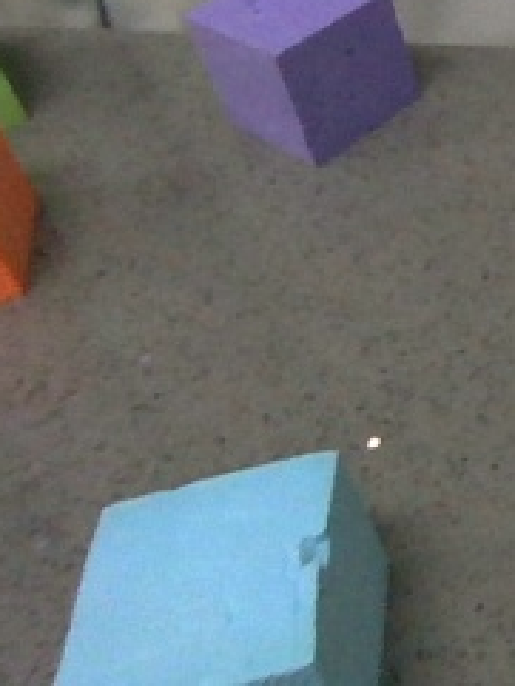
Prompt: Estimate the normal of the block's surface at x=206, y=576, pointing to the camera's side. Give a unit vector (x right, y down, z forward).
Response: (-0.28, -0.68, -0.67)

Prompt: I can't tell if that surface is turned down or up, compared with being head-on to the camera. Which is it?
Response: up

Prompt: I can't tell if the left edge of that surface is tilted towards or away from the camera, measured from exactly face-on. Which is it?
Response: away from the camera

